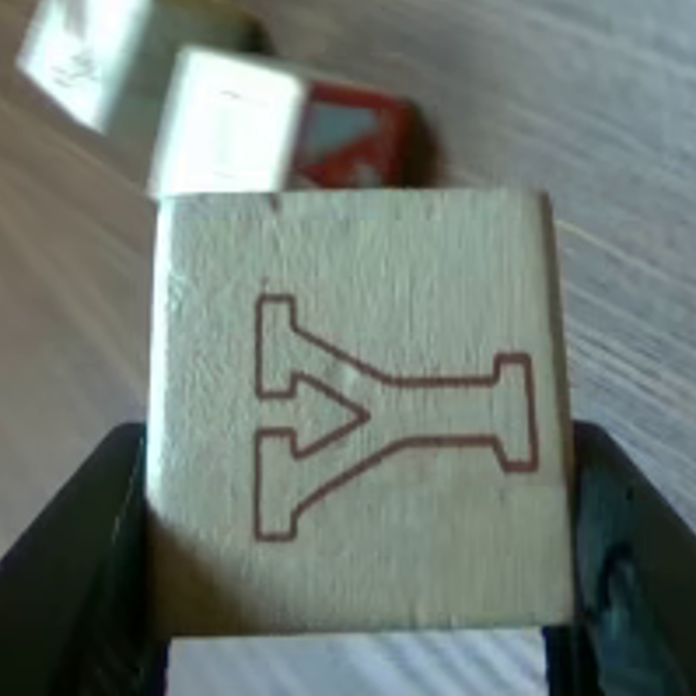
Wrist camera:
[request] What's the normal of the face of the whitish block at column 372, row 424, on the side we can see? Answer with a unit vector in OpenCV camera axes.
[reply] x=0.02, y=-0.11, z=-0.99
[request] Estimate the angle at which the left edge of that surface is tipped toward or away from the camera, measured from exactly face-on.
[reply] Toward by 2°.
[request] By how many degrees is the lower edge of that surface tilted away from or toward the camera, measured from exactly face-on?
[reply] Toward by 3°.
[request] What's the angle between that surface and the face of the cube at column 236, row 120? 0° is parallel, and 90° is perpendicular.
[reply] 42°.
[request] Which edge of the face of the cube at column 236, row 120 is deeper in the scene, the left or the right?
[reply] Left.
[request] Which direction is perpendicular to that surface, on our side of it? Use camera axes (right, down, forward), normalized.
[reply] x=-0.64, y=0.06, z=-0.76
